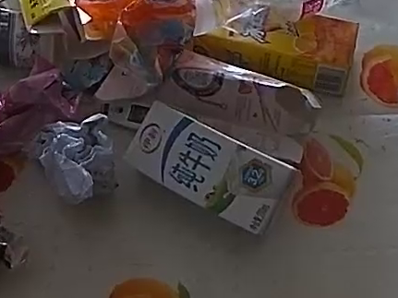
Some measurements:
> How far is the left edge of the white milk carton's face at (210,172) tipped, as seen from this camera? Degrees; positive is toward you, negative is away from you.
-15
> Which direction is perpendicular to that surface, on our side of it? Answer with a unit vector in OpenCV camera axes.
(-0.28, -0.12, -0.95)
